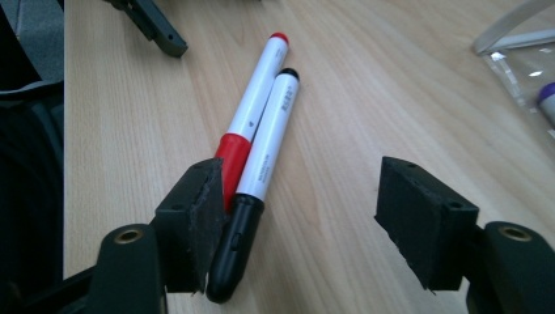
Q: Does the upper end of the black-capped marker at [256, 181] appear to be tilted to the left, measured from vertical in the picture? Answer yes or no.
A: No.
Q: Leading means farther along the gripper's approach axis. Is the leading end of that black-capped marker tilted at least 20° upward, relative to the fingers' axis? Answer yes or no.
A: Yes.
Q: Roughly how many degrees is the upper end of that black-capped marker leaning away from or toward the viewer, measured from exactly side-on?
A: Away by 26°.
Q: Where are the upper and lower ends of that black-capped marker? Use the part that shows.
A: [290, 68] and [218, 303]
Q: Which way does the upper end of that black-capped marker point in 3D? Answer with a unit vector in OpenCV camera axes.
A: x=0.24, y=-0.85, z=0.46
